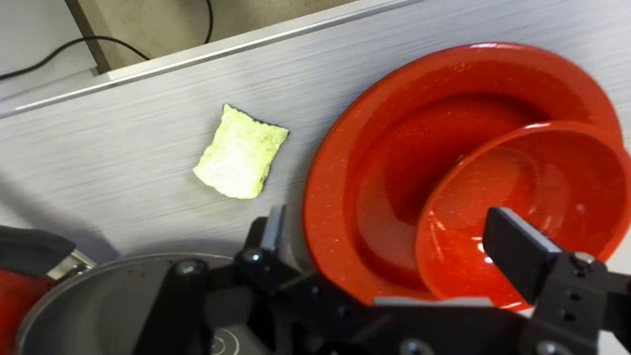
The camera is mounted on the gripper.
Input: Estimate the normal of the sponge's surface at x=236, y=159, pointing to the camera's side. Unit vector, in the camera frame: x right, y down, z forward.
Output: [0.02, 0.44, -0.90]
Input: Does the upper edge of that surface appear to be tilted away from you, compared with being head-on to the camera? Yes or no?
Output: No
